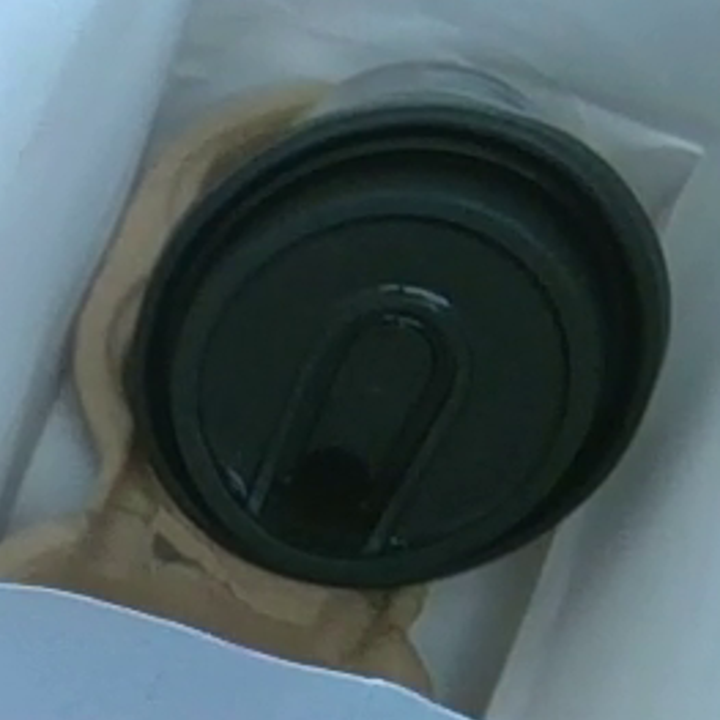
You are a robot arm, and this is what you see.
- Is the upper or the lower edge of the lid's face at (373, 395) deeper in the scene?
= lower
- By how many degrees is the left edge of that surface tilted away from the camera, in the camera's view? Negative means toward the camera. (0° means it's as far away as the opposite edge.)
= 1
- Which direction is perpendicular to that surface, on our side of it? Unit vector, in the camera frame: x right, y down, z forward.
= (-0.02, 0.27, -0.96)
